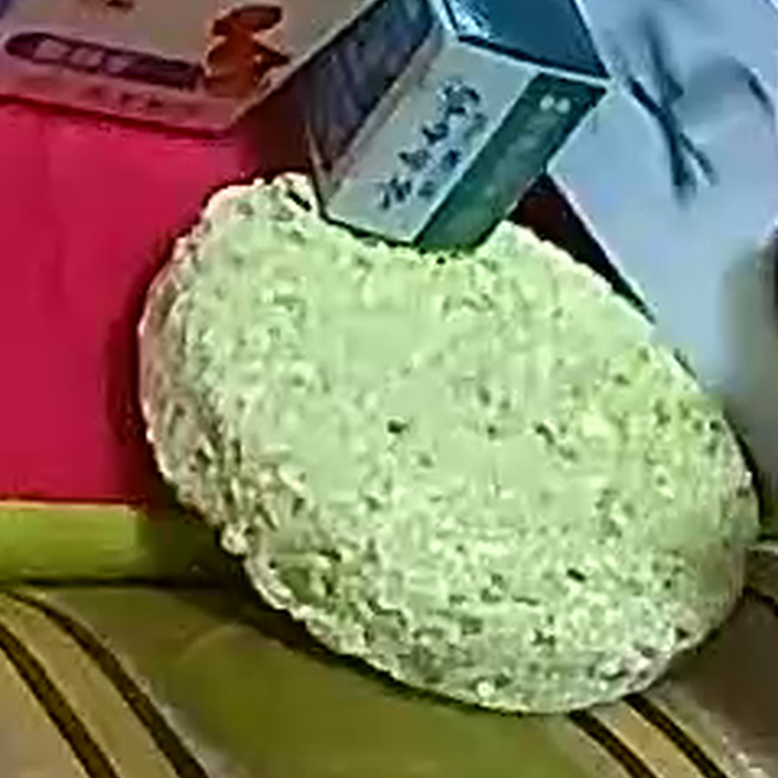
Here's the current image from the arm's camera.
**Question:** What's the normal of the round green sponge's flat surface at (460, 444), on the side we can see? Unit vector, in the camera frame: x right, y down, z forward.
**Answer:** [0.52, -0.63, -0.58]

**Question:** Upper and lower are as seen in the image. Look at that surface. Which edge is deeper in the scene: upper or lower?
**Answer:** Upper.

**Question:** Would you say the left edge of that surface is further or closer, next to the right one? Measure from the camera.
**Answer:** Closer.

